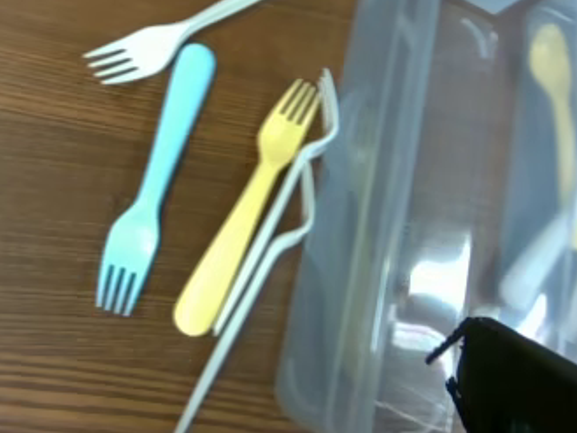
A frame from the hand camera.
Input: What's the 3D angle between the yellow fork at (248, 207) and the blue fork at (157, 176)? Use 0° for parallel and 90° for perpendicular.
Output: 10 degrees
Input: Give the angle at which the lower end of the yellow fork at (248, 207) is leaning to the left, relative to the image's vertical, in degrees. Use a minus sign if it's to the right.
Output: 26
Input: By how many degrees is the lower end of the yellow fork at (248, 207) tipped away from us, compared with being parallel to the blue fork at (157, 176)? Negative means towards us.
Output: -5
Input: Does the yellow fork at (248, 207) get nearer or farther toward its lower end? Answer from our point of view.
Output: Nearer
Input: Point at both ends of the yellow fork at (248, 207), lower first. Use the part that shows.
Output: (185, 333) and (309, 83)
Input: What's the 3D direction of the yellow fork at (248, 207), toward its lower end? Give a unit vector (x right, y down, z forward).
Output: (-0.40, 0.85, -0.34)
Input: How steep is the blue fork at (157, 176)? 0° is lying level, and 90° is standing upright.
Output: 1 degree
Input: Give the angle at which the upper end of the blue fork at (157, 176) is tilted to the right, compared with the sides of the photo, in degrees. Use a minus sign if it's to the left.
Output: 20
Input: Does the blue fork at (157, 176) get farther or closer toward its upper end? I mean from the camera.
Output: Farther
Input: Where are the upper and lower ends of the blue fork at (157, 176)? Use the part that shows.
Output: (204, 46) and (108, 310)
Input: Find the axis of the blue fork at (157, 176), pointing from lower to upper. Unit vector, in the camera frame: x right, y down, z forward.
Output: (0.27, -0.93, 0.24)
